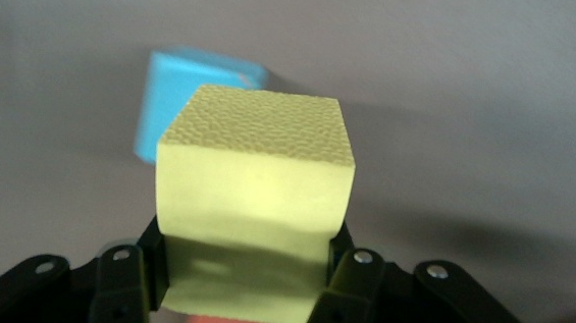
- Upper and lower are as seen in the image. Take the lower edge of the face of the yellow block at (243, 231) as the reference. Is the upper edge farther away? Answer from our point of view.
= nope
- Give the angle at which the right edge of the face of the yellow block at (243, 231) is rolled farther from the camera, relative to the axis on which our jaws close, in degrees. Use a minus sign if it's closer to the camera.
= -2
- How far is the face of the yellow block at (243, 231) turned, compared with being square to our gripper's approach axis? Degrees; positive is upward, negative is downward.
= -12
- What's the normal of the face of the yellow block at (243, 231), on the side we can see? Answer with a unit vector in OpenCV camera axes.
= [-0.01, 0.48, -0.88]
